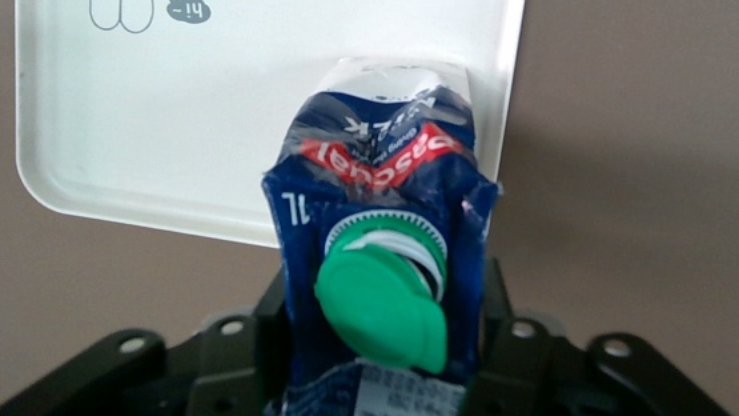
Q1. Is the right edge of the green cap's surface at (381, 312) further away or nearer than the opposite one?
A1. Nearer

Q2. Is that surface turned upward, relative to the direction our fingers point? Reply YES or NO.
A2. NO

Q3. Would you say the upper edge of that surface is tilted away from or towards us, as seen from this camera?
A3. Towards us

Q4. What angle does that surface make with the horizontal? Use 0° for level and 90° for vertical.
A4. 13°

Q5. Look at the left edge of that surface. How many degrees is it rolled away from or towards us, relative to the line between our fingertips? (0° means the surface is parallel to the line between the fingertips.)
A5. Away from us by 12°

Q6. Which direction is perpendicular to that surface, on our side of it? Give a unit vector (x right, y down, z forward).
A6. [-0.30, 0.49, -0.82]

